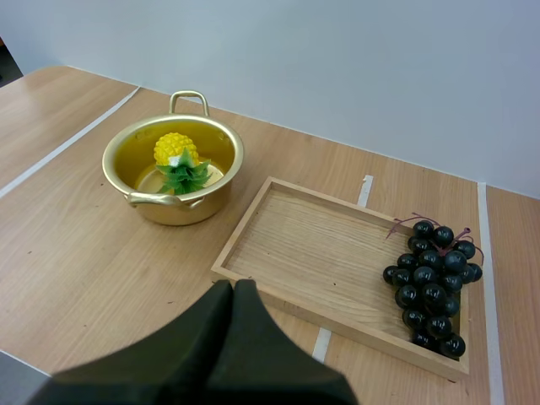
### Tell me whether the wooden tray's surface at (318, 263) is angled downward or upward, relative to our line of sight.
Up

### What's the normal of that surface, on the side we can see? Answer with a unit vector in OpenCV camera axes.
x=0.05, y=-0.67, z=-0.74

